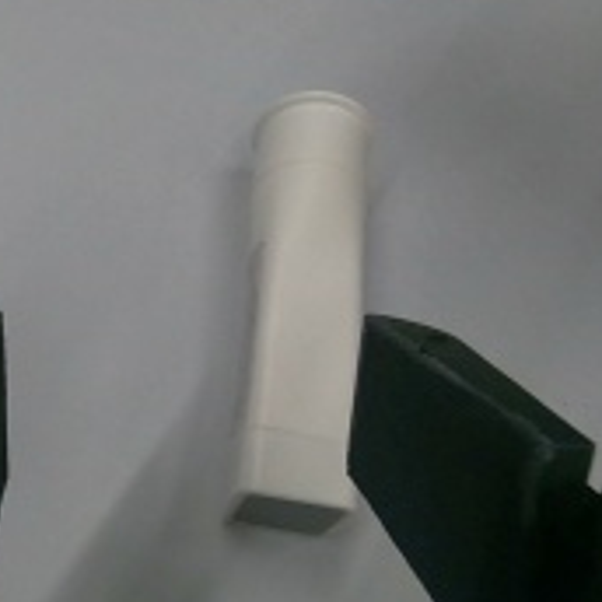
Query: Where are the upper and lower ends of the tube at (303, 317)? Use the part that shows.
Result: (313, 93) and (293, 532)
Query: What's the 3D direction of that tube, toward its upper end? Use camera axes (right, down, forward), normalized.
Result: (0.03, -0.84, 0.54)
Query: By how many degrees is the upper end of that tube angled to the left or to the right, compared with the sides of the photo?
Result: Right by 3 degrees.
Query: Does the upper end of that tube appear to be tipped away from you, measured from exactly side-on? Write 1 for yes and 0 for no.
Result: 1
